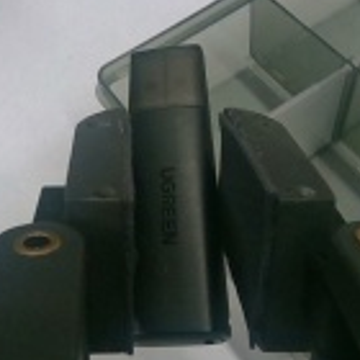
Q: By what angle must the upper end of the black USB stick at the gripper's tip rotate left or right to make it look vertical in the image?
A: turn it right by 4 degrees
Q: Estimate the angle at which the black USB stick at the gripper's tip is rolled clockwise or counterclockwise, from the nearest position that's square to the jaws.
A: counterclockwise by 2 degrees
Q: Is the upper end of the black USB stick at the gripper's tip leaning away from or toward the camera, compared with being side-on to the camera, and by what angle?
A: away from the camera by 25 degrees
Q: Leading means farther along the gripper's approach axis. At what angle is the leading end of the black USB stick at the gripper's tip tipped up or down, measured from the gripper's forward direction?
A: up by 46 degrees
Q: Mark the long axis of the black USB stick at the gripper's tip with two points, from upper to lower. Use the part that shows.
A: (166, 47) and (185, 343)
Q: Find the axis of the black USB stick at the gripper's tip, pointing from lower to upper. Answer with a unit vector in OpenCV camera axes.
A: x=-0.06, y=-0.90, z=0.42
